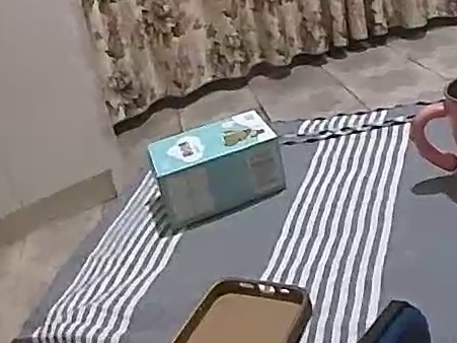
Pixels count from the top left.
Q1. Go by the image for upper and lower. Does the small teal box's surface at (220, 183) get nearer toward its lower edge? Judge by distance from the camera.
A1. No

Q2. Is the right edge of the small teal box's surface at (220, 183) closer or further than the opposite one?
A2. Further

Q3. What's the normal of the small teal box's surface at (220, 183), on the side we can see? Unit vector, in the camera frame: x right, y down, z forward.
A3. (0.22, 0.31, -0.93)

